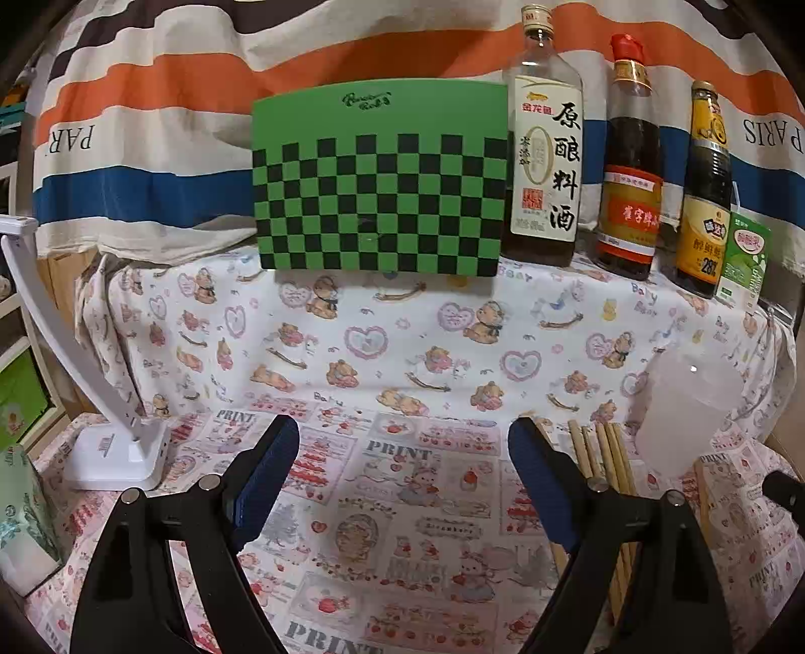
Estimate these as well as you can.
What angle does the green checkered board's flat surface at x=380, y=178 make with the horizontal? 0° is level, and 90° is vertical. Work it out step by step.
Normal (right, down, forward): (-0.12, 0.46, -0.88)
Up: (0.02, -0.91, -0.41)
Result: 86 degrees.
